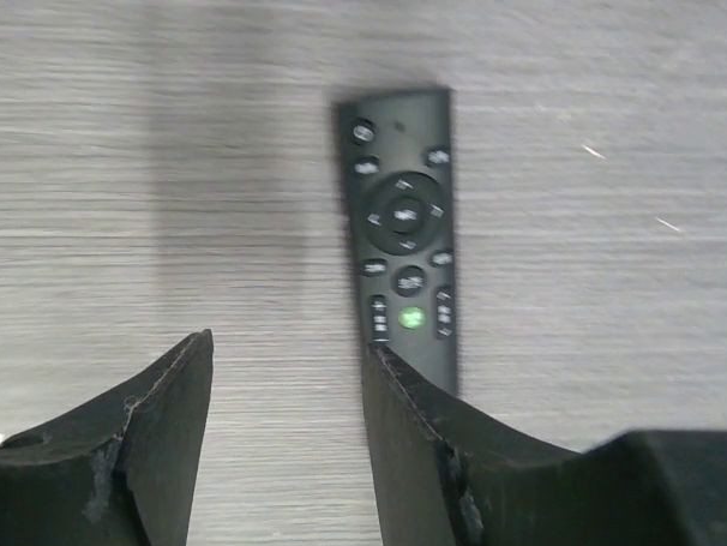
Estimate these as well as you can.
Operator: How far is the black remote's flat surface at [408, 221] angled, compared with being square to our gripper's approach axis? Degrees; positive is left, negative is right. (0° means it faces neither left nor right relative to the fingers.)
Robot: -4
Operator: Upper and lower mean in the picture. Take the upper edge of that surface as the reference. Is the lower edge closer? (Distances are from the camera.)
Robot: No
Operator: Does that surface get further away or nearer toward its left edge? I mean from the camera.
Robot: Nearer
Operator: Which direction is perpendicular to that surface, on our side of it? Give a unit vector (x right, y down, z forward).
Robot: x=0.19, y=0.33, z=-0.92
